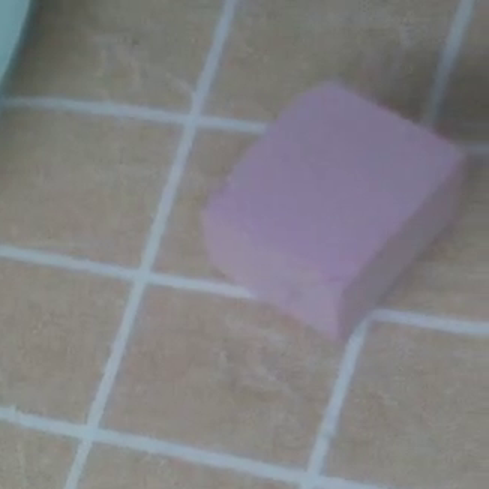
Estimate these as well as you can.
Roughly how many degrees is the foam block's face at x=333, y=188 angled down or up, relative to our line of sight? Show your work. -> Normal (right, down, forward): x=-0.07, y=-0.37, z=-0.93
Result: up by 24°
